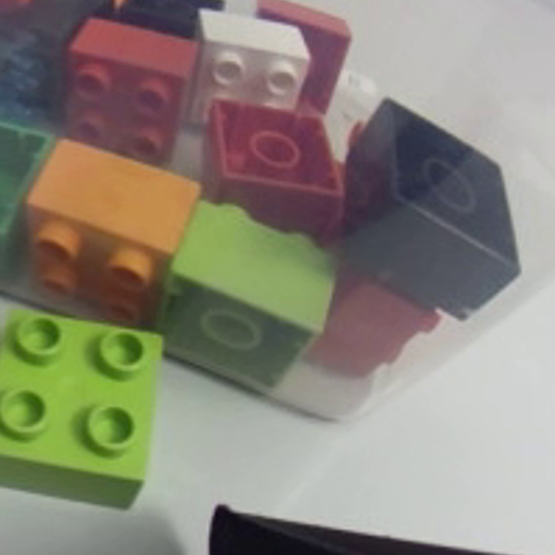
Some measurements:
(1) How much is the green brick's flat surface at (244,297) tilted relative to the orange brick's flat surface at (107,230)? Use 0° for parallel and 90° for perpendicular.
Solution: 2 degrees.
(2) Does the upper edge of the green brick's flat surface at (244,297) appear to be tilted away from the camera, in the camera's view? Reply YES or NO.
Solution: NO
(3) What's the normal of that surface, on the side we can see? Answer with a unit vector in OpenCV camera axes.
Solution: x=-0.18, y=0.74, z=-0.65
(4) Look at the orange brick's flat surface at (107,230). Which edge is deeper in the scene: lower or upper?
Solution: Lower.
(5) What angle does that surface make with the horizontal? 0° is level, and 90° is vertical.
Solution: 86 degrees.
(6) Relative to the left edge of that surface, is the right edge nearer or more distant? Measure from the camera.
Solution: Nearer.
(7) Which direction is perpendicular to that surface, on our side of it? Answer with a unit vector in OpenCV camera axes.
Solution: x=-0.19, y=0.76, z=-0.62
